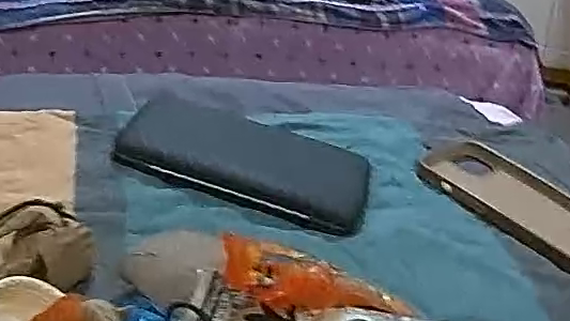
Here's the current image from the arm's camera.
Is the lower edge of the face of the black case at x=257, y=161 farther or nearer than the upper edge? nearer
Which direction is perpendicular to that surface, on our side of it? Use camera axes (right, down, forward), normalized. x=0.23, y=-0.82, z=-0.52
